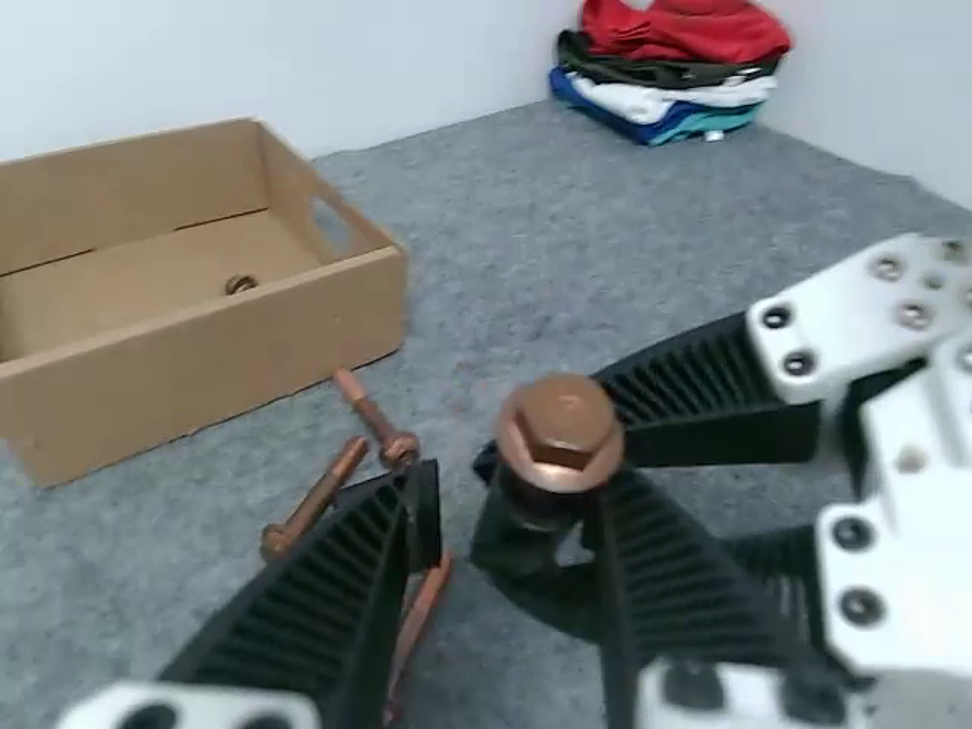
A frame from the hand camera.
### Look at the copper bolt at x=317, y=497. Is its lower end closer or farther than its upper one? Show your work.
Ends: lower x=264, y=559; upper x=365, y=439
Axis, upper to lower (right, down, forward): (-0.41, 0.56, -0.72)
Result: Closer.

